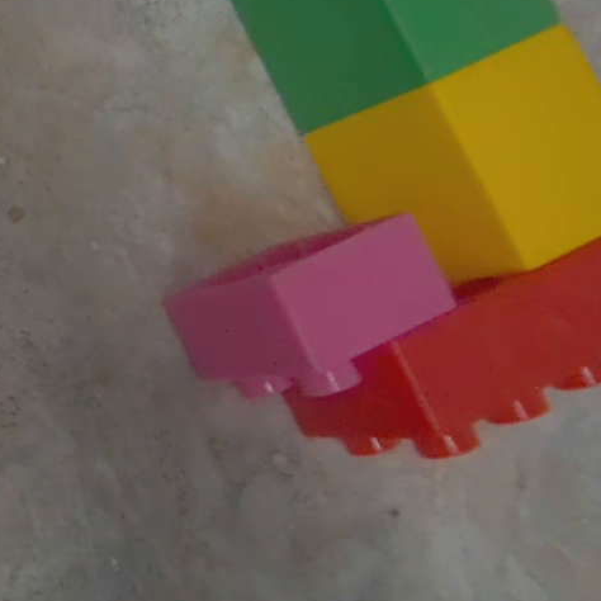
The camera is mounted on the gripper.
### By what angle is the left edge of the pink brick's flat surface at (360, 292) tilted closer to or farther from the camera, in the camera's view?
closer to the camera by 40 degrees

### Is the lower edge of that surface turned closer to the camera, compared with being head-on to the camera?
yes

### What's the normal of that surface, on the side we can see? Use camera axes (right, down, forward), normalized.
(0.61, -0.13, -0.78)

